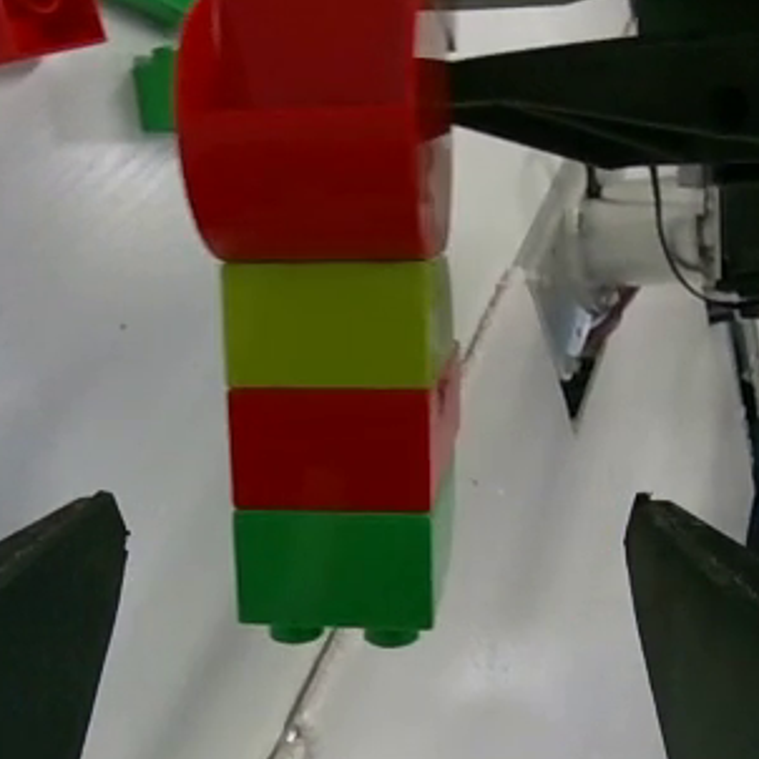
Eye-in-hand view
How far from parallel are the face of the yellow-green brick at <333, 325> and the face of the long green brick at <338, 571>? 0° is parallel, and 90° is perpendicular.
2 degrees
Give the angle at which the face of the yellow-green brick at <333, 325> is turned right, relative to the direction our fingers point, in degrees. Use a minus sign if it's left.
-9
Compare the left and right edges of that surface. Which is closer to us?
The right edge
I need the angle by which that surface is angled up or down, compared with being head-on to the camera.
Down by 7 degrees
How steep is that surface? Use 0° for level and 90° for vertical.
69 degrees
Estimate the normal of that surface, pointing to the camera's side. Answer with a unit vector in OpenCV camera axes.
[-0.15, 0.18, -0.97]
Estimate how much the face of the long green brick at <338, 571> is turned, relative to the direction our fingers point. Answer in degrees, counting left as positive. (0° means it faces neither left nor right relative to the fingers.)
10
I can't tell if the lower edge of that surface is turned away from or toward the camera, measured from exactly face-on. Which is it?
Away from the camera
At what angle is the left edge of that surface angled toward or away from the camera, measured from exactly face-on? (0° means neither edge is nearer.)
Away from the camera by 13 degrees
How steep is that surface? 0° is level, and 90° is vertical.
70 degrees
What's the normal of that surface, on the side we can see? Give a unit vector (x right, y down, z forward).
[-0.17, 0.20, -0.96]
